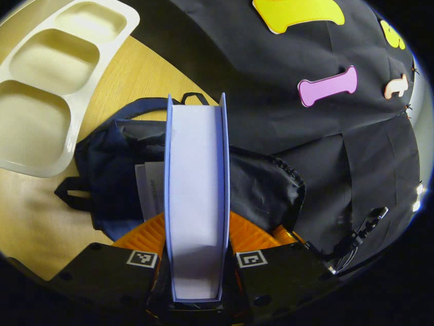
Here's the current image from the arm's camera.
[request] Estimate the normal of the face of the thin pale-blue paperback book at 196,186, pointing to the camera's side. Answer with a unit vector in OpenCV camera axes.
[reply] (0.15, -0.09, -0.98)
